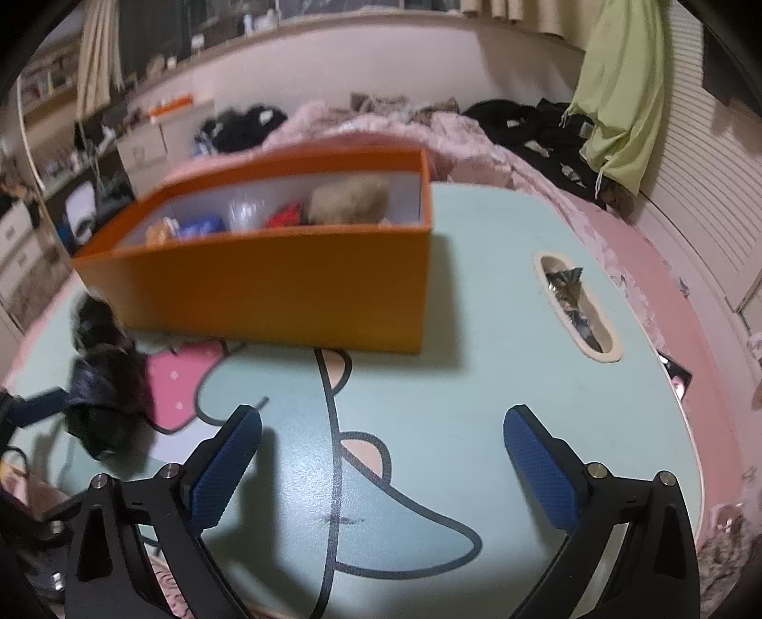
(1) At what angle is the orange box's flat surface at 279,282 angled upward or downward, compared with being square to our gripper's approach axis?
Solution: Down by 34°.
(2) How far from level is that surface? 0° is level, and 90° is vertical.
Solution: 90°.
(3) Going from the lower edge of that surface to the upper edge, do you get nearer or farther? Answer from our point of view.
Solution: Nearer.
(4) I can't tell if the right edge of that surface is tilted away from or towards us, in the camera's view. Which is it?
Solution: Towards.
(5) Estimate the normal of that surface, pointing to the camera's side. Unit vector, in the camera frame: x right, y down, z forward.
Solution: x=-0.11, y=0.71, z=-0.69
